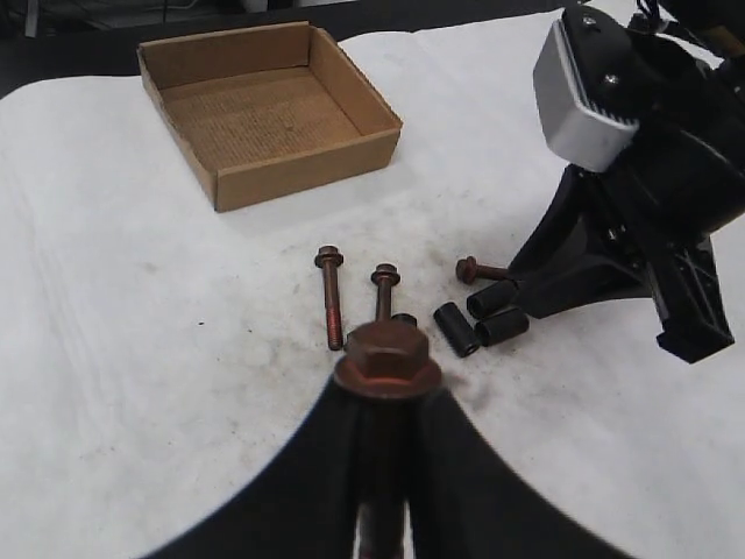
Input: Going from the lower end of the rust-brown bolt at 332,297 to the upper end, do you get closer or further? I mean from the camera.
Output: Further.
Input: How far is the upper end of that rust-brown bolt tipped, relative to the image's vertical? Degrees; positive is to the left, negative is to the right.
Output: 5
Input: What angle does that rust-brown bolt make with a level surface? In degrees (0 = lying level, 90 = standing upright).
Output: 4°.
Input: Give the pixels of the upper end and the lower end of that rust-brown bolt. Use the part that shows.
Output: 327,246 and 336,350
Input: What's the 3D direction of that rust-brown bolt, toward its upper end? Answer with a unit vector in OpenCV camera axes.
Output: [-0.11, -0.85, 0.52]
